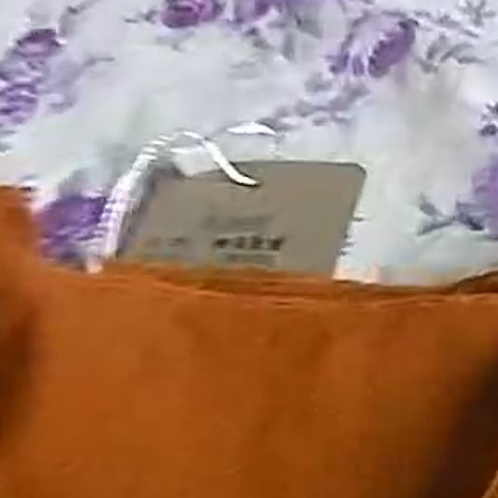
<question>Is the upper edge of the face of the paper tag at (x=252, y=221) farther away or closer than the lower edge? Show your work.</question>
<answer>Normal (right, down, forward): [-0.22, -0.68, -0.70]
Result: farther away</answer>
